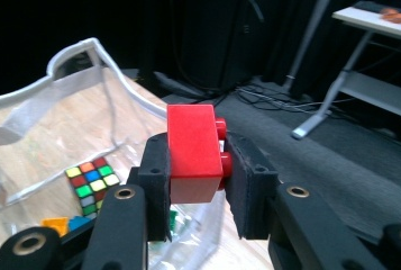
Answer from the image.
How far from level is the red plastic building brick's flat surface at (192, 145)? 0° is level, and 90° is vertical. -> 18 degrees
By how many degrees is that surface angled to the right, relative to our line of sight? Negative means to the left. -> 4
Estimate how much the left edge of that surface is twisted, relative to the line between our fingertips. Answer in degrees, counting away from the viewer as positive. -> 0
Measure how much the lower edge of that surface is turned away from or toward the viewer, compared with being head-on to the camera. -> toward by 30 degrees
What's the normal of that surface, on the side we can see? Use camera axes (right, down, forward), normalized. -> x=0.09, y=-0.53, z=-0.84
